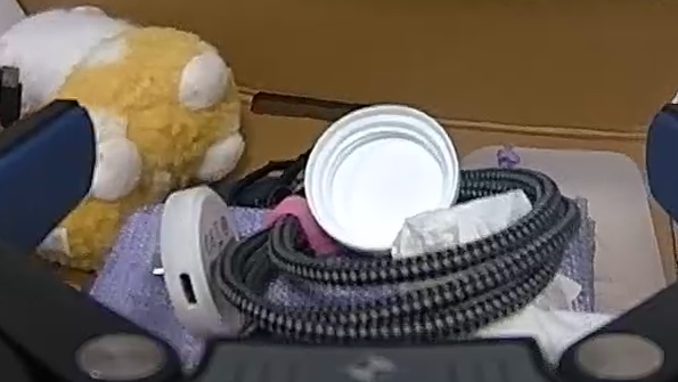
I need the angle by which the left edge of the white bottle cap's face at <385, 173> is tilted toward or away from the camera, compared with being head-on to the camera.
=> 5 degrees away.
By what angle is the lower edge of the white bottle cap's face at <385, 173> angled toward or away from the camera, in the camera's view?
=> 40 degrees toward.
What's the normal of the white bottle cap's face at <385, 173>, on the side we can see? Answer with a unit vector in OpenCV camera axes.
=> x=-0.10, y=-0.62, z=-0.77
